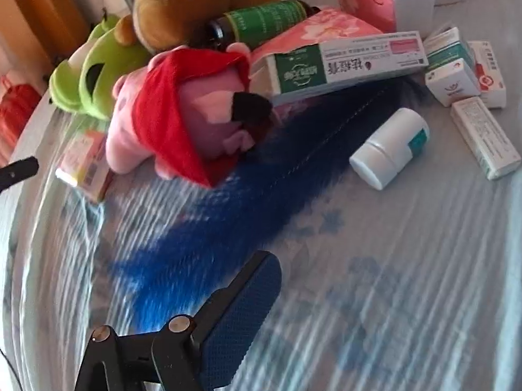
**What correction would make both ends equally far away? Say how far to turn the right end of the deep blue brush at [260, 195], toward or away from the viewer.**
turn it 1° away from the viewer

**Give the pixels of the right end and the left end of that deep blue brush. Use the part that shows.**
[404, 74] and [133, 325]

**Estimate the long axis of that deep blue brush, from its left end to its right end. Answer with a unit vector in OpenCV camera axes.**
[0.75, -0.66, -0.01]

